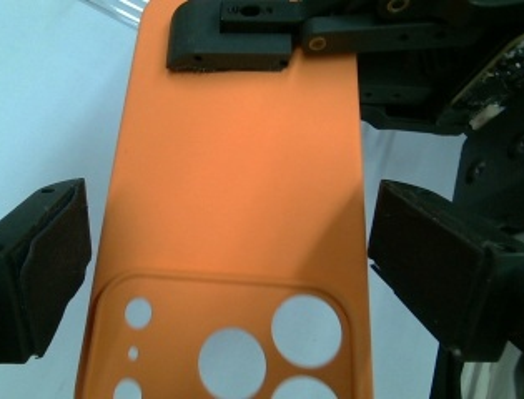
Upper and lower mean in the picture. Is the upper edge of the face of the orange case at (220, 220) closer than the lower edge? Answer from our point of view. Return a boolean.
False
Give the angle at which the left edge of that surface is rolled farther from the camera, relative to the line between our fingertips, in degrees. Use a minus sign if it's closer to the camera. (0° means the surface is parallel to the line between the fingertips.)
1
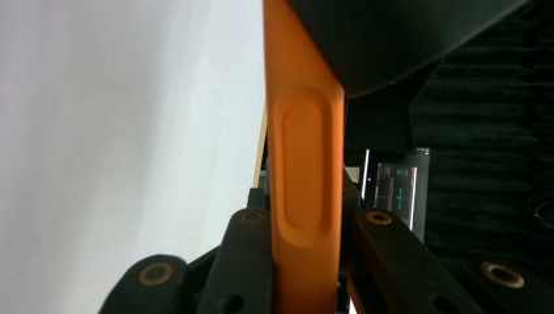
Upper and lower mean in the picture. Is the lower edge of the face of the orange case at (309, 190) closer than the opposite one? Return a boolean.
False
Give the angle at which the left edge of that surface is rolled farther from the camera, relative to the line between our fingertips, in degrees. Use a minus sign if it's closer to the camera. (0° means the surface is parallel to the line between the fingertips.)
1
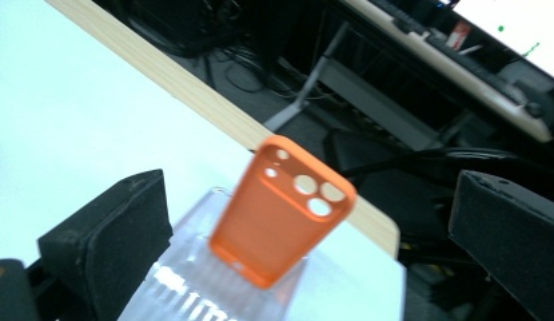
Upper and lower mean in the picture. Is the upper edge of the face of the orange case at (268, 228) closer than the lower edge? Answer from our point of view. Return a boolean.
True
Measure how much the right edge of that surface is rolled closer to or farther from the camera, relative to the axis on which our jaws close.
Closer to the camera by 22 deg
